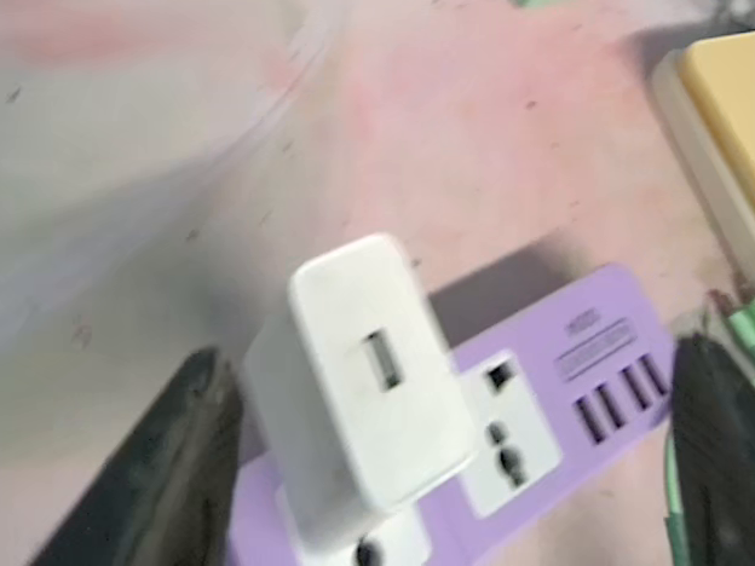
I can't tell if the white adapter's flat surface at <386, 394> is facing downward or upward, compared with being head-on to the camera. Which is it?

upward

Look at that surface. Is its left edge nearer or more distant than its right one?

nearer

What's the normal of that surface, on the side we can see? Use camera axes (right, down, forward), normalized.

x=0.31, y=-0.36, z=-0.88

